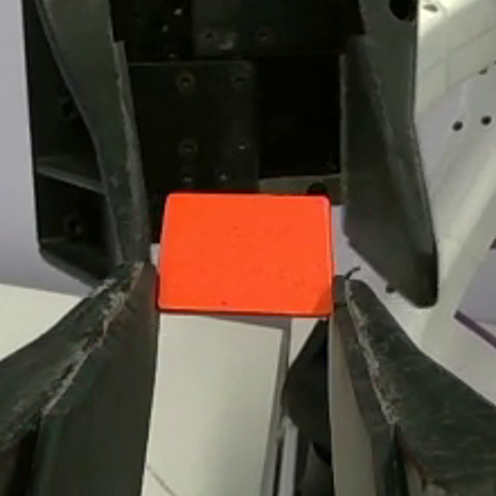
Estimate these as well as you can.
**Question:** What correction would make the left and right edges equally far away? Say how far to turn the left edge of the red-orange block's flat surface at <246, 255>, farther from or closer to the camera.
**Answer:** turn it closer to the camera by 1°

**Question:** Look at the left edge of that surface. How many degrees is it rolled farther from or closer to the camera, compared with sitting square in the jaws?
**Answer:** closer to the camera by 1°

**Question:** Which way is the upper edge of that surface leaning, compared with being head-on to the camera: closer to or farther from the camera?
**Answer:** farther from the camera

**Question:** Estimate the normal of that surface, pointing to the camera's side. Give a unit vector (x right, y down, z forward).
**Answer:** [-0.01, -0.56, -0.83]

